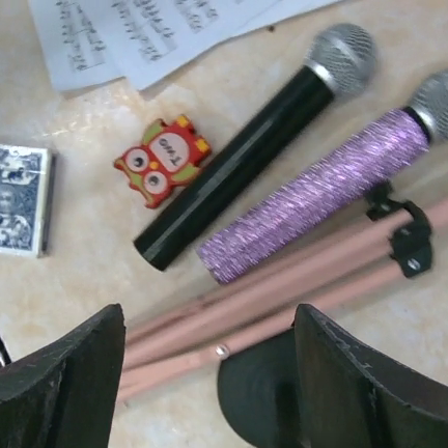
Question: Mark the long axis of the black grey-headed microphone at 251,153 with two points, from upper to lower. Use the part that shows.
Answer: 369,35 and 146,259

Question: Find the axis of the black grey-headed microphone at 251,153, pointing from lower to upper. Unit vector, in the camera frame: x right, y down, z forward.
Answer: x=0.71, y=-0.70, z=-0.09

